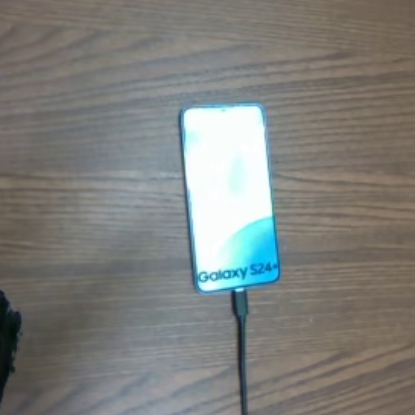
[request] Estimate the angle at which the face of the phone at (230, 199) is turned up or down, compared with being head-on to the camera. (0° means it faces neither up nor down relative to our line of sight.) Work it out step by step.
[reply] Normal (right, down, forward): x=0.20, y=-0.01, z=-0.98
Result: Up by 1 degree
